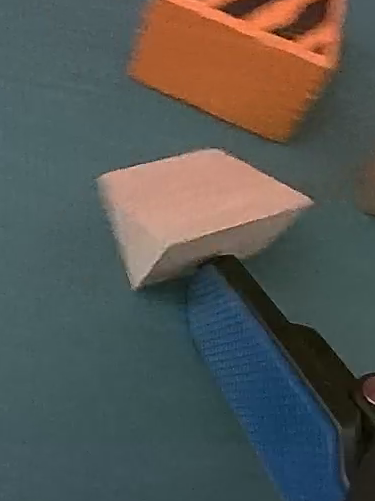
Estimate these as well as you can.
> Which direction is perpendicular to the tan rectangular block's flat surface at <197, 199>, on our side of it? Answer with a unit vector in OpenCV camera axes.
(0.08, -0.71, -0.70)
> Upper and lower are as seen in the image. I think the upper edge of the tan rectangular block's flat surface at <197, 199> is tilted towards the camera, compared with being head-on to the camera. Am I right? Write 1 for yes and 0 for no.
0
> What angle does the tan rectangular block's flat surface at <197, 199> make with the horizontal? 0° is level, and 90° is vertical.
26°
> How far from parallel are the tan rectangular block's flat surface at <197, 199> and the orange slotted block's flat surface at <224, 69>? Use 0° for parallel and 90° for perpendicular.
72°
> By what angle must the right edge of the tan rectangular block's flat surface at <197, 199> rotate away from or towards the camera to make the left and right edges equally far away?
turn it 7° towards the camera
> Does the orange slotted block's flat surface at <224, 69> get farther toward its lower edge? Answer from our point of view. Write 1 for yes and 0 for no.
1
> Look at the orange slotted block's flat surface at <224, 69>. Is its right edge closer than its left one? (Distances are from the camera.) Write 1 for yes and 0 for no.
1
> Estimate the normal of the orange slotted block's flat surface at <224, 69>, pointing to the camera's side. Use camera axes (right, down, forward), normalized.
(-0.33, 0.83, -0.45)
